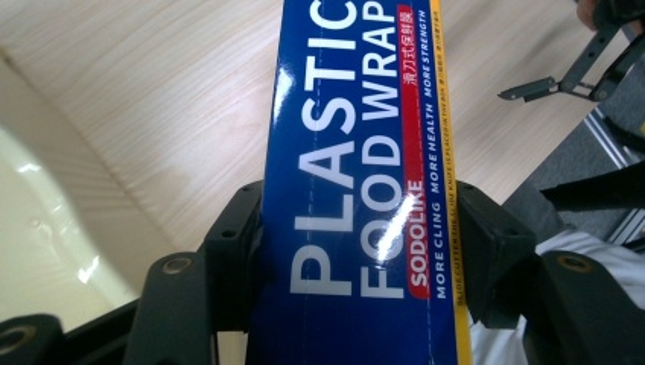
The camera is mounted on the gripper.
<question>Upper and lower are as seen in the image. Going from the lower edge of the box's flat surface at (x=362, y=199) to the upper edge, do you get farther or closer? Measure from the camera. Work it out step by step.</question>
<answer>Normal (right, down, forward): [0.01, -0.32, -0.95]
Result: farther</answer>
